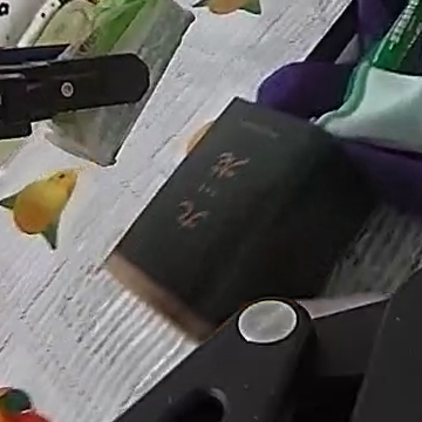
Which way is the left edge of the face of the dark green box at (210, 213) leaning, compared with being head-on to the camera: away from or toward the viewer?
Away.
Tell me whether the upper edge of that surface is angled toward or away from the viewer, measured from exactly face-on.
Away.
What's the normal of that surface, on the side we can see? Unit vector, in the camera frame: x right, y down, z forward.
[-0.52, -0.56, -0.64]
